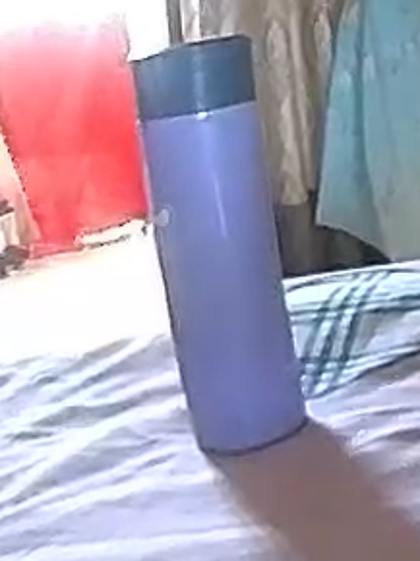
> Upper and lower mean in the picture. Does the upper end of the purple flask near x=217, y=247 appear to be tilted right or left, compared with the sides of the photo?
Left.
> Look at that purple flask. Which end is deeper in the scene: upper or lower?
The lower end.
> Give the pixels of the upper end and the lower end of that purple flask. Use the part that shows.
x=188, y=43 and x=258, y=450
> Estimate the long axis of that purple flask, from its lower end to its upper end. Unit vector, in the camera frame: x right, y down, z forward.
x=-0.20, y=-0.96, z=-0.17
